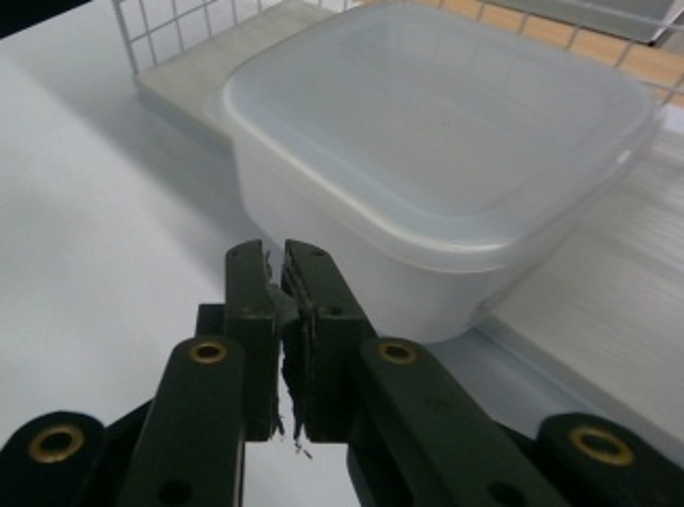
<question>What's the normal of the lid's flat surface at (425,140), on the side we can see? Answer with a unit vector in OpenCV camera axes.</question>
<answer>(0.08, -0.60, -0.79)</answer>
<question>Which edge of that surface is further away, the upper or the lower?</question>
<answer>Upper.</answer>
